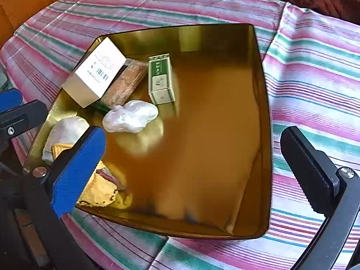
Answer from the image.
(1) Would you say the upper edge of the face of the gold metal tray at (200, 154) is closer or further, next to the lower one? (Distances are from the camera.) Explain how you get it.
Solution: Normal (right, down, forward): [-0.21, -0.44, -0.87]
Result: Further
